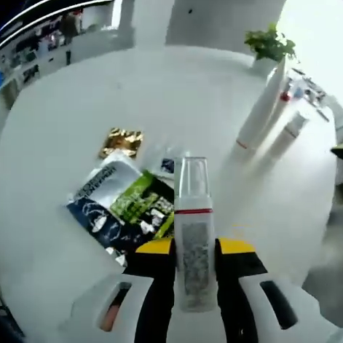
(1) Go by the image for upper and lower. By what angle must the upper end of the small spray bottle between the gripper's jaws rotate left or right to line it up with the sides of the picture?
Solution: Turn it 3° right.
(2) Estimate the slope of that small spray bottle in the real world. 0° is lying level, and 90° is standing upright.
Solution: 14°.
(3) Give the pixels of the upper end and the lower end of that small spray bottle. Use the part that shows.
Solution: <190, 156> and <198, 311>
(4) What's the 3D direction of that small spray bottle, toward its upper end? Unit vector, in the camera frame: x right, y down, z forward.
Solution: (-0.01, -0.94, 0.35)
